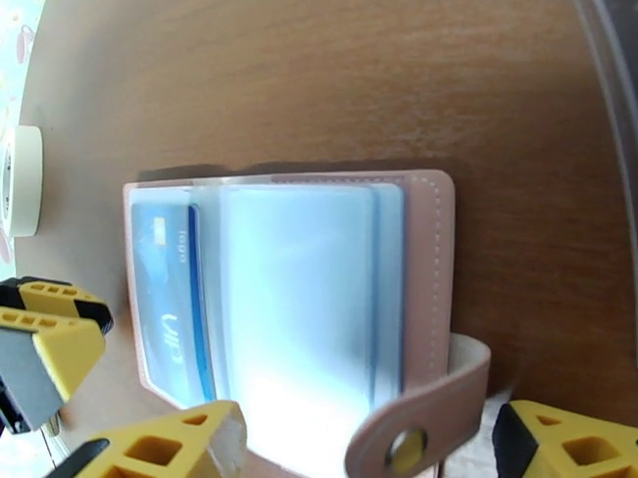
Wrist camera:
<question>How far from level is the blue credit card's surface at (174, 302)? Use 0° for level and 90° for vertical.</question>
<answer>0 degrees</answer>
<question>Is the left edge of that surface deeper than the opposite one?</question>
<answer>Yep</answer>
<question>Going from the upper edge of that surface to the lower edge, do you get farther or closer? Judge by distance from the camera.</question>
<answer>Farther</answer>
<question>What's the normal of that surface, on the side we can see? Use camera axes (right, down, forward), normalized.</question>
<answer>x=-0.61, y=0.08, z=-0.79</answer>
